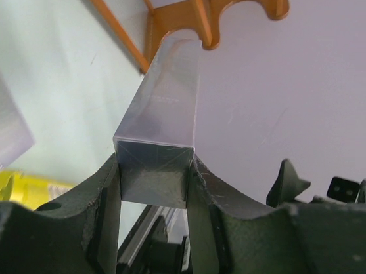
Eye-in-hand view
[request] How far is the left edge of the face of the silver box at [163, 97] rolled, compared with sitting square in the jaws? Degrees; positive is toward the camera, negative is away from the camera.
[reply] 3
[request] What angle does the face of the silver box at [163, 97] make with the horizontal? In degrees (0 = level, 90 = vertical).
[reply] 72 degrees
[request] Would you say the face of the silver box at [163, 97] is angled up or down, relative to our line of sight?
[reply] up
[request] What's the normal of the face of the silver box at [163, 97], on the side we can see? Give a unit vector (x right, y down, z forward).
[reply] x=0.10, y=-0.80, z=-0.60
